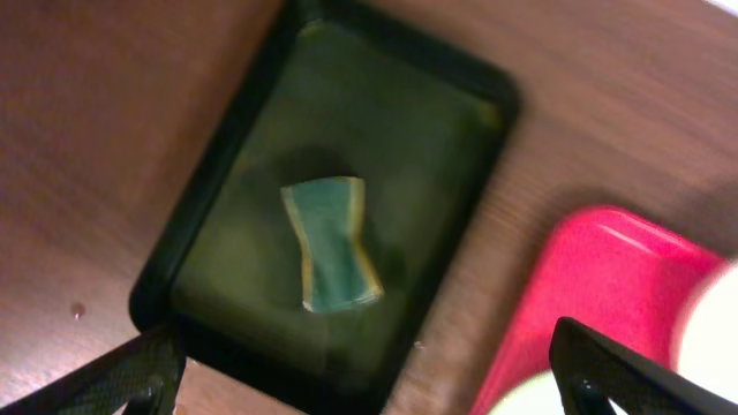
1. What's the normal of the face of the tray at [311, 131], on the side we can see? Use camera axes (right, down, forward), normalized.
(0.04, -0.05, -1.00)
